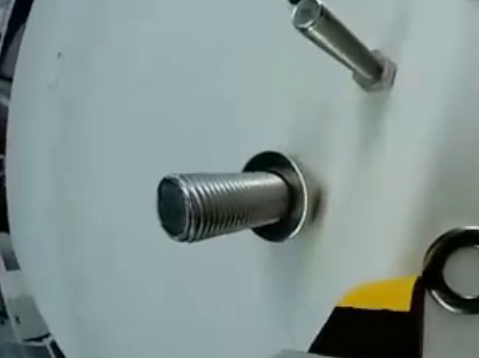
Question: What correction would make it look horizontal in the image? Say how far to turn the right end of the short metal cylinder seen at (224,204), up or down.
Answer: turn it down by 7 degrees

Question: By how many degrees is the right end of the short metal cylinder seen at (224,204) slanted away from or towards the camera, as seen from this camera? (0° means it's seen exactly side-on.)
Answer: away from the camera by 51 degrees

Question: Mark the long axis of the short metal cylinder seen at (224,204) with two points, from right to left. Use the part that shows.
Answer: (291,195) and (157,211)

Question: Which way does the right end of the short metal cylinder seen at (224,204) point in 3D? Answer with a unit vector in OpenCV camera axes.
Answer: x=0.62, y=-0.02, z=0.78

